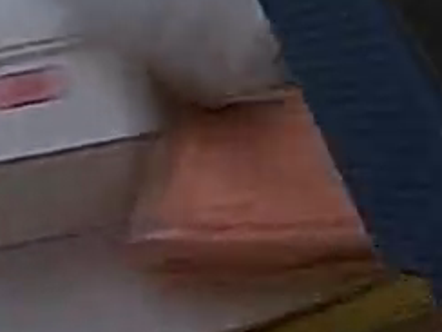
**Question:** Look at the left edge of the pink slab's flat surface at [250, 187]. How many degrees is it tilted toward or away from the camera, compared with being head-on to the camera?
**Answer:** 4 degrees away.

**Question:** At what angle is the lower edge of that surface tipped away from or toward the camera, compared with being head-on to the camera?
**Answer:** 37 degrees toward.

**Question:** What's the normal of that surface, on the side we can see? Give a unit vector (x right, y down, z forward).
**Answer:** (-0.07, -0.61, -0.79)

